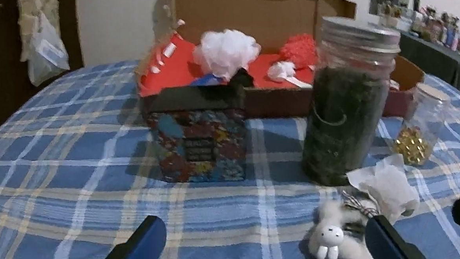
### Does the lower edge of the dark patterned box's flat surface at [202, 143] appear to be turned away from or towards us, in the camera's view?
Away

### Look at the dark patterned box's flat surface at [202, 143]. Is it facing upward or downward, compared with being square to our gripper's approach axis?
Down

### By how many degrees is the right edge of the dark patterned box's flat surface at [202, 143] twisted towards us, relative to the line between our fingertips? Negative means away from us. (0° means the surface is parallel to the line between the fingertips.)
-7

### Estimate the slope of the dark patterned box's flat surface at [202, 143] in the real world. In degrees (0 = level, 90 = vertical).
90°

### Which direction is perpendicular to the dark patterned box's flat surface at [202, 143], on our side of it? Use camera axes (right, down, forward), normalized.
(0.01, 0.54, -0.84)

